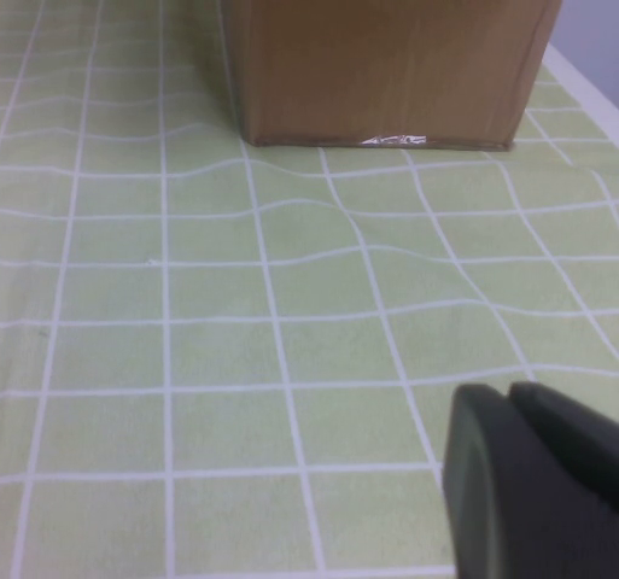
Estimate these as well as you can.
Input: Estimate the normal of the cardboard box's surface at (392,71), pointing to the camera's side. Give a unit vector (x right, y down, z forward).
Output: [0.13, 0.68, -0.72]
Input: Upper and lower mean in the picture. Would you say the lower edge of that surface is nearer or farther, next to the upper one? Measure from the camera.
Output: farther
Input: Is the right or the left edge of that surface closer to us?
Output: the left edge
